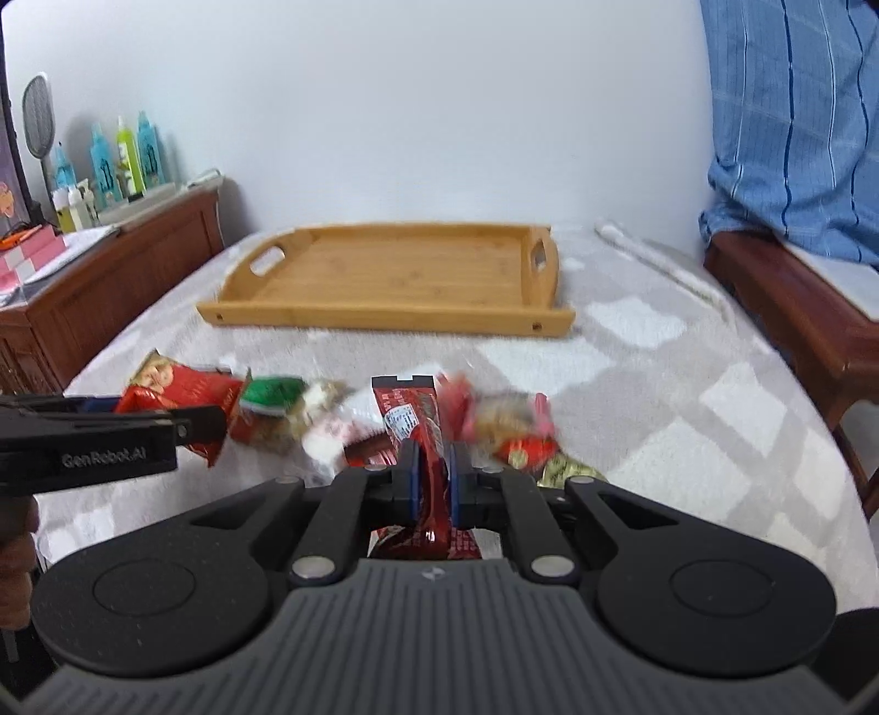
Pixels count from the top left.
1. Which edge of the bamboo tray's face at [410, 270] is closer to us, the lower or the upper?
The lower edge.
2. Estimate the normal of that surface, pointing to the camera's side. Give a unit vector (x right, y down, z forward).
[-0.05, -0.82, -0.58]
